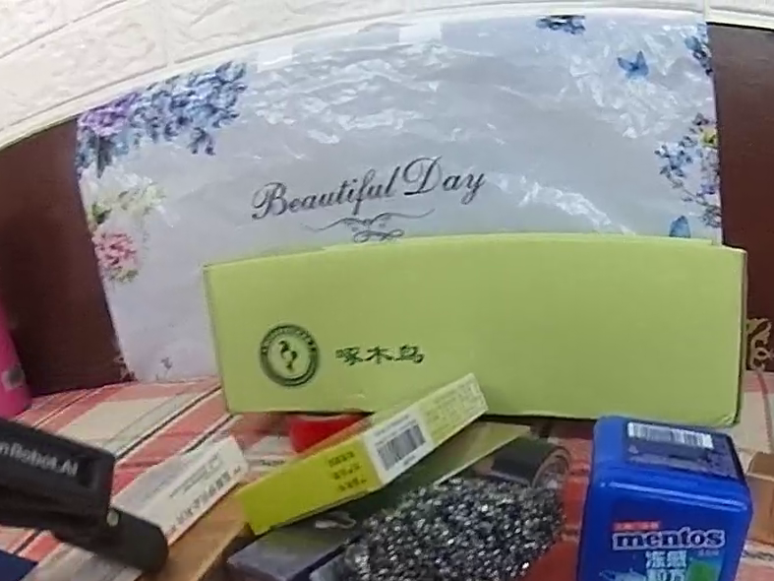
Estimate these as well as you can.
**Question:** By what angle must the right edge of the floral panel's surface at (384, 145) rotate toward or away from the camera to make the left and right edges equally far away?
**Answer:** turn it away from the camera by 18 degrees

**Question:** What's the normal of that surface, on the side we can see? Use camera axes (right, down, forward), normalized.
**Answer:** x=-0.31, y=0.19, z=-0.93

